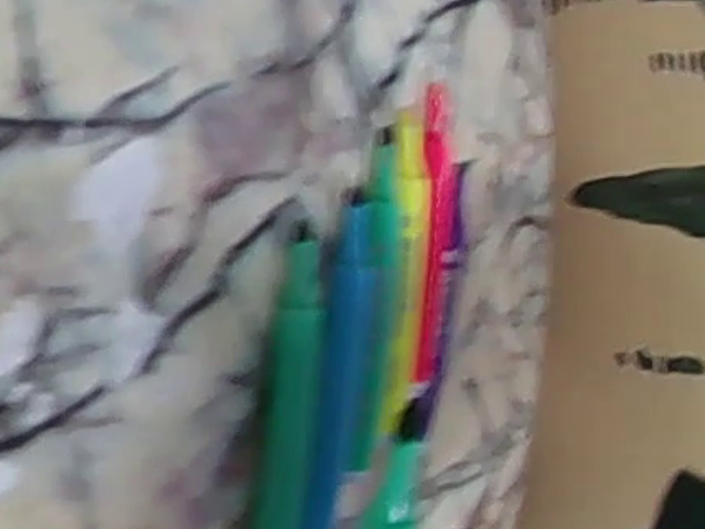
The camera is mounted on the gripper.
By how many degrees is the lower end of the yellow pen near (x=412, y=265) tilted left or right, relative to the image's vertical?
left by 2°
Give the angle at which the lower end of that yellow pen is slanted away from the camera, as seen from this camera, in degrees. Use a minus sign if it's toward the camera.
0
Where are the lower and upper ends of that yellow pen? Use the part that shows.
(x=399, y=419) and (x=413, y=111)
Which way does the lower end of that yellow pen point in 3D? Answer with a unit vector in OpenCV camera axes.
(-0.03, 1.00, 0.00)
